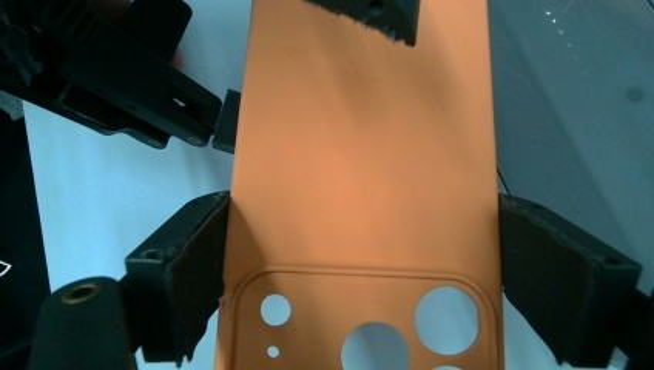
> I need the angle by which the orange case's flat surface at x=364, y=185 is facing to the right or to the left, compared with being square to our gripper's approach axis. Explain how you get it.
Normal (right, down, forward): [-0.03, -0.19, -0.98]
Fingers: [-0.01, -0.31, 0.95]
Result: 2° left
